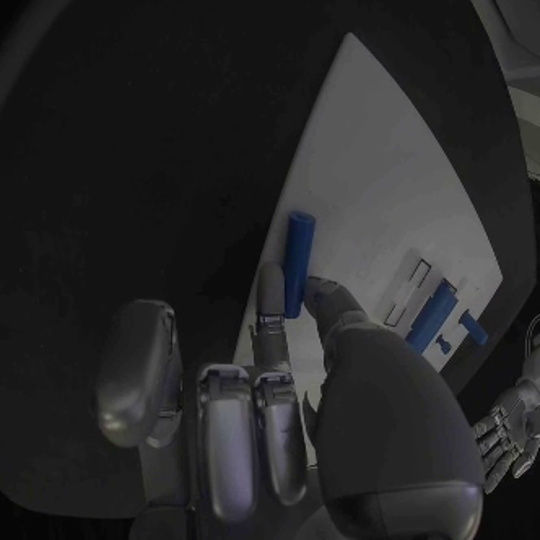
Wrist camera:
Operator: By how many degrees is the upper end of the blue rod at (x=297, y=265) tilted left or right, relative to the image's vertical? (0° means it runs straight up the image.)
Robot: 6 deg right
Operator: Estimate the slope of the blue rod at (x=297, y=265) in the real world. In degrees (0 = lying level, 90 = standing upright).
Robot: 3 deg
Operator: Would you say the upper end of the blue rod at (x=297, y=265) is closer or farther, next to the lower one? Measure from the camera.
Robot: closer
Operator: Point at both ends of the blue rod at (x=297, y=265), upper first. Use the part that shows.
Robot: (x=303, y=212) and (x=291, y=318)
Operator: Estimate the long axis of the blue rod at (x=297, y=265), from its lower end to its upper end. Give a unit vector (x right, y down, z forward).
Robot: (0.04, -0.86, -0.52)
